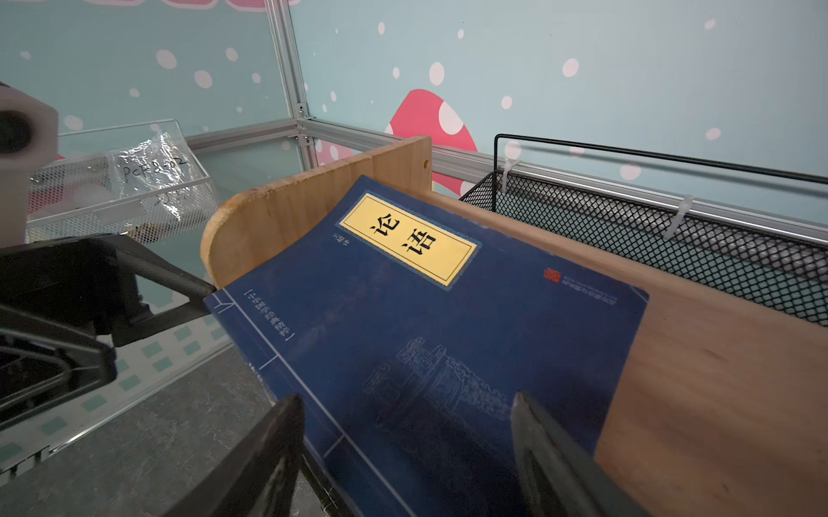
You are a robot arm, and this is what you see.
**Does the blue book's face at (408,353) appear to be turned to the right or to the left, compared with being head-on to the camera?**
left

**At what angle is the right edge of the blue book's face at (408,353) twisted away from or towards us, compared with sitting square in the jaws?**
8 deg towards

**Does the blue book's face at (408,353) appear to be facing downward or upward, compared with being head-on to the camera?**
up

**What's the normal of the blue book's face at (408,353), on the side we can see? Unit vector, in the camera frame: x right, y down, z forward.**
[-0.11, -0.71, -0.70]

